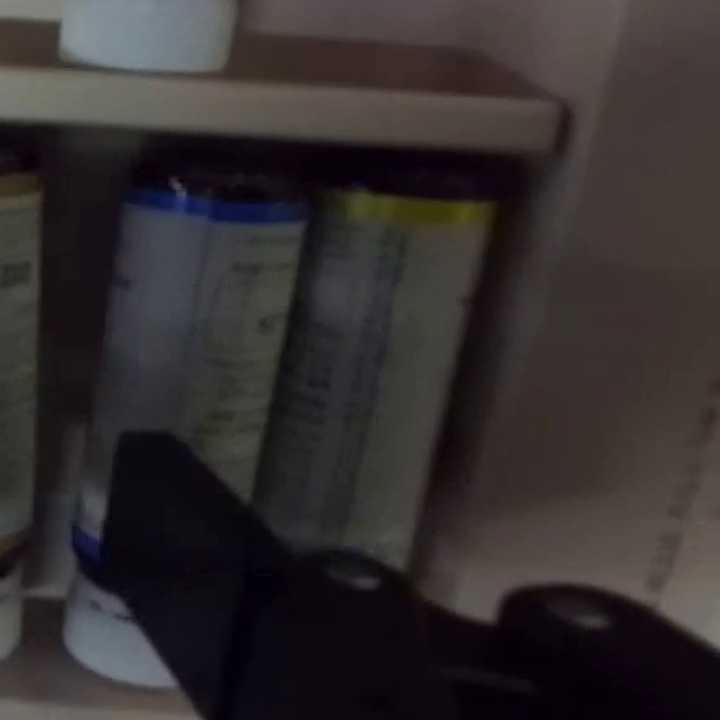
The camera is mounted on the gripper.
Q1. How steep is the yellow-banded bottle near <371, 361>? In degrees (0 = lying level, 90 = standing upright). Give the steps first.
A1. Ends: upper <418, 165>; lower <324, 550>
Axis, lower to upper (right, down, forward): [0.20, -0.95, -0.25]
Up: [0.41, 0.32, -0.86]
Result: 1 deg.

